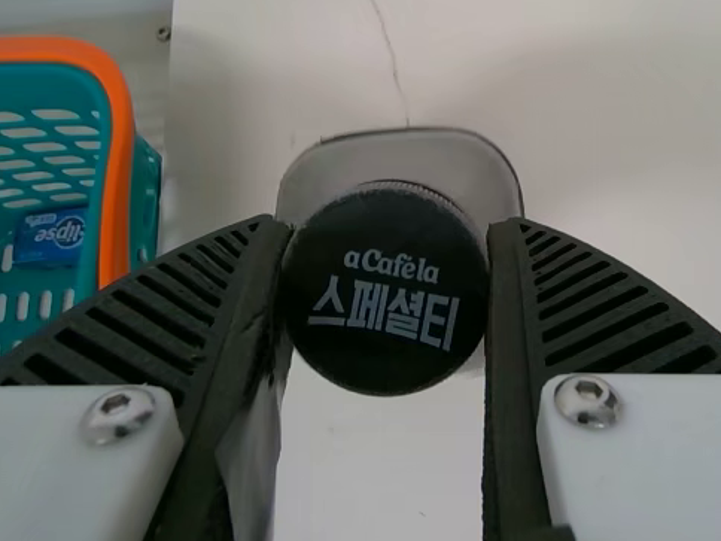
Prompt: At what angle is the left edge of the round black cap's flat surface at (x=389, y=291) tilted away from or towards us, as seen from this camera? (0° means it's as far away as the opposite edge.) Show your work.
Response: Normal (right, down, forward): (-0.16, 0.10, -0.98)
Result: 7° away from us

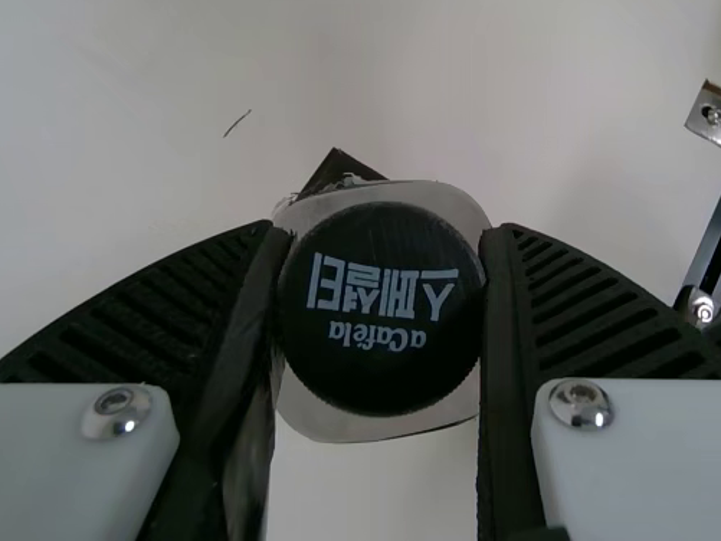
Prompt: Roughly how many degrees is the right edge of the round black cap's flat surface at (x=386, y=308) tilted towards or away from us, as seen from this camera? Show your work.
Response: Normal (right, down, forward): (-0.04, -0.02, -1.00)
Result: 0°

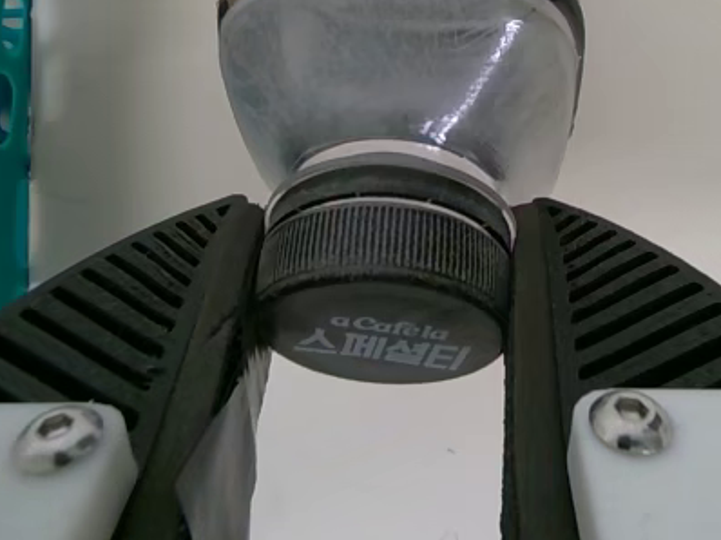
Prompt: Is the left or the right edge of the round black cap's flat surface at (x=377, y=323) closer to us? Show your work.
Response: Normal (right, down, forward): (-0.11, 0.79, -0.60)
Result: The right edge

